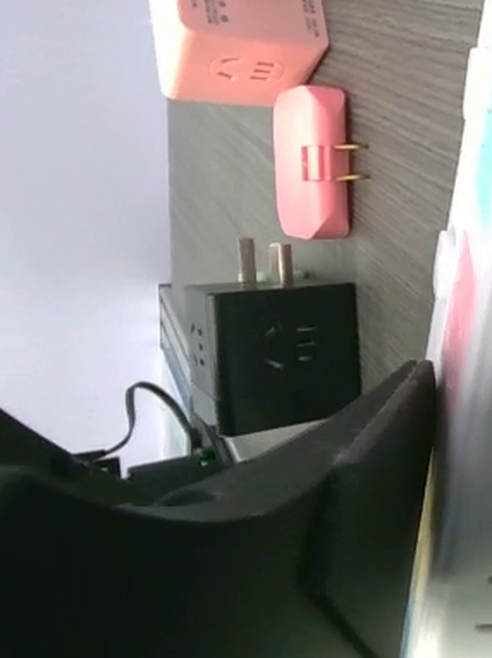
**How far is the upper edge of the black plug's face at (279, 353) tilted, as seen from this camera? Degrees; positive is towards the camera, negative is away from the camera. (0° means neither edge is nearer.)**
8

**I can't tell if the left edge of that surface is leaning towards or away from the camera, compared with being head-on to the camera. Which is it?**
towards

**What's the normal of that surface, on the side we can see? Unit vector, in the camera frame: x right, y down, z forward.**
[0.22, 0.10, -0.97]

